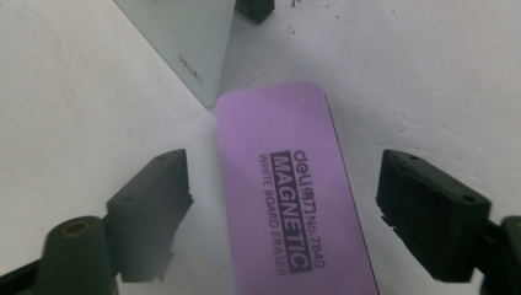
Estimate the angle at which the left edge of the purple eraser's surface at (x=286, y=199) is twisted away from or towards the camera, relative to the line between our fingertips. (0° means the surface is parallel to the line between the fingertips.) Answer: 4 degrees away from the camera.
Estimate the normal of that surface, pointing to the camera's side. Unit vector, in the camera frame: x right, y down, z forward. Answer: [-0.06, -0.31, -0.95]
